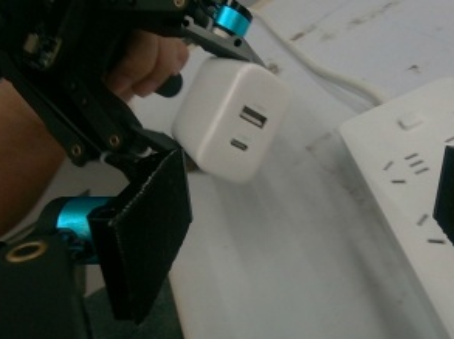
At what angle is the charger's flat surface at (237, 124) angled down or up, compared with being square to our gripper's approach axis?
4 degrees down.

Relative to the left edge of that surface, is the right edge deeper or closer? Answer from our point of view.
Deeper.

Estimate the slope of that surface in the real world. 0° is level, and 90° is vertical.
75 degrees.

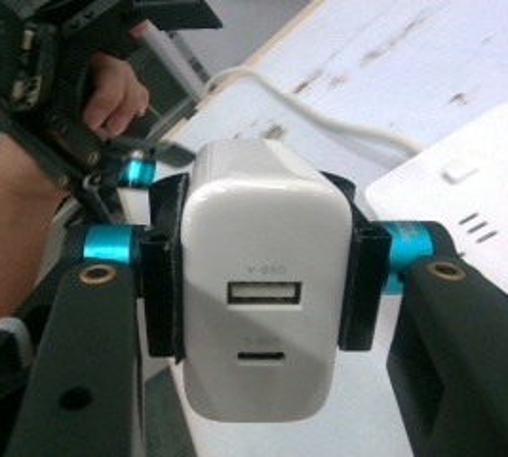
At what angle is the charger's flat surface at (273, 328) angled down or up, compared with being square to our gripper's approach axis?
1 degree down.

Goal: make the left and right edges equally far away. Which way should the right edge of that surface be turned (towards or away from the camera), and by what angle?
Turn it 7 degrees towards the camera.

